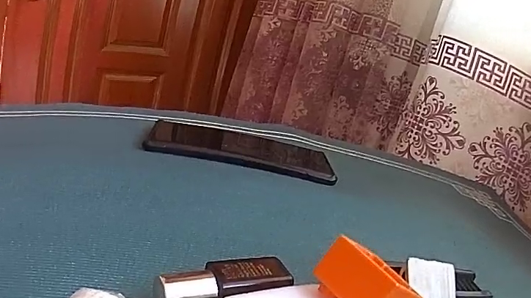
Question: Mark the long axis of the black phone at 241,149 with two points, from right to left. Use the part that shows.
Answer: 339,172 and 143,133

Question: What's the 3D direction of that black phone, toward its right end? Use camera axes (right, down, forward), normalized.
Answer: x=0.96, y=0.22, z=0.15

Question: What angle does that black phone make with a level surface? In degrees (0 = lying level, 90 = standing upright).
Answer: 1 degree

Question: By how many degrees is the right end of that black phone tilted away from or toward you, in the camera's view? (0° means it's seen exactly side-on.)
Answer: away from me by 6 degrees

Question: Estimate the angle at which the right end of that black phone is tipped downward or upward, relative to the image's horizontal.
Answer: downward by 11 degrees

